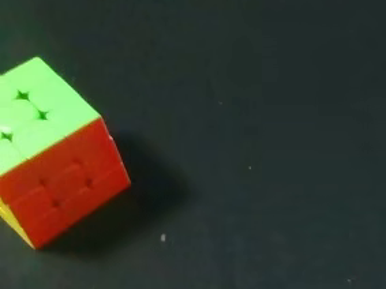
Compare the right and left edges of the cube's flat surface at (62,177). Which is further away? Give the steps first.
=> Normal (right, down, forward): (0.60, 0.48, -0.64)
Result: The right edge
